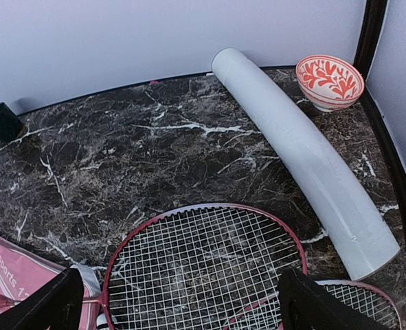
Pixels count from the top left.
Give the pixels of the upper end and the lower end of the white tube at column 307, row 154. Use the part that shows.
column 219, row 52 and column 376, row 270
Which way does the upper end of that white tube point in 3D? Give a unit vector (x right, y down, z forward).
[-0.37, -0.76, 0.53]
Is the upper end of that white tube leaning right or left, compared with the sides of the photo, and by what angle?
Left by 36°
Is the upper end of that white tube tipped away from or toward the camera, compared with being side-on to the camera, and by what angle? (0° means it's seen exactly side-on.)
Away from the camera by 29°
